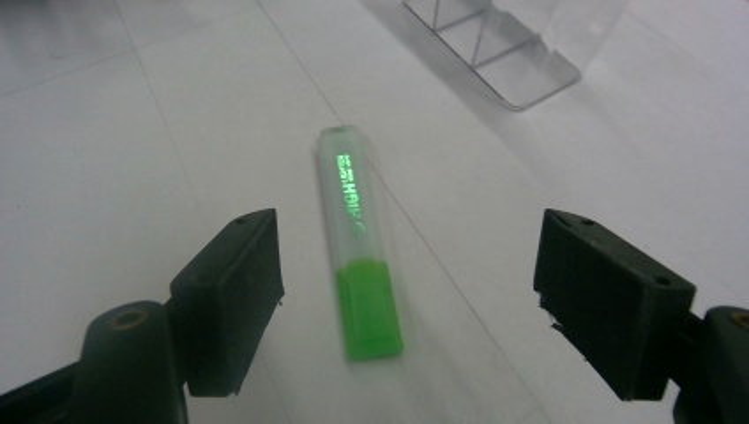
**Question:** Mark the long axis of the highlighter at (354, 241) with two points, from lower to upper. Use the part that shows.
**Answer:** (375, 360) and (334, 127)

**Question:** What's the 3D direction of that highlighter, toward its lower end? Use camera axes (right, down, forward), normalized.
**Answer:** x=0.18, y=0.82, z=-0.55

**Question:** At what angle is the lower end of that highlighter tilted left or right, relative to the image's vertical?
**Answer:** right by 10 deg

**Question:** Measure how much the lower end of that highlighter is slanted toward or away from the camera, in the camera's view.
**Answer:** toward by 33 deg

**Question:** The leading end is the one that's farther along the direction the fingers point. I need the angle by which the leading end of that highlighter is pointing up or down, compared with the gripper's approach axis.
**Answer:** up by 38 deg

